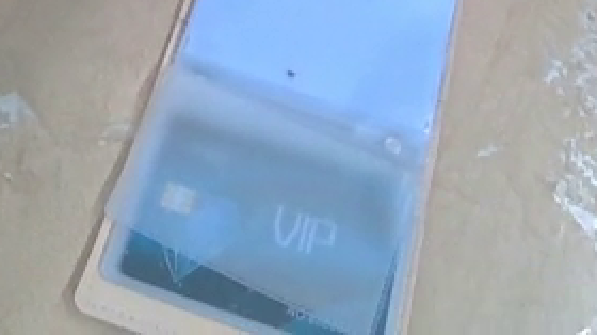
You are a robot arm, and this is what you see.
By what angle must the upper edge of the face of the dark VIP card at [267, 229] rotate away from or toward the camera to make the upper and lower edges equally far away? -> Turn it 7° toward the camera
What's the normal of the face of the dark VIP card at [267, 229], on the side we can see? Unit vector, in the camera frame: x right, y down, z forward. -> (0.09, -0.19, -0.98)
